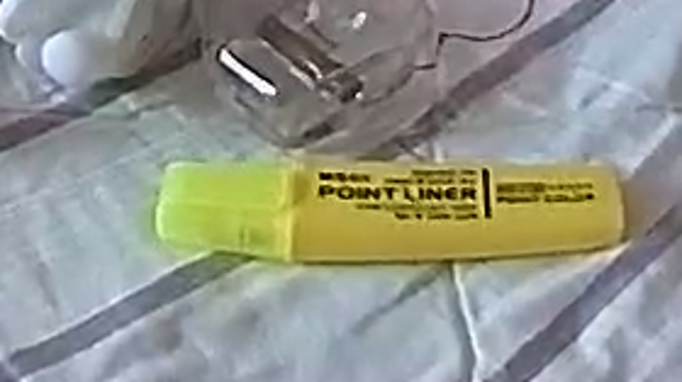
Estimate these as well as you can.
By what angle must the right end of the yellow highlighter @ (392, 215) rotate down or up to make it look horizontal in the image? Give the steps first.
Ends: right (632, 208); left (151, 206)
Result: 0 deg.
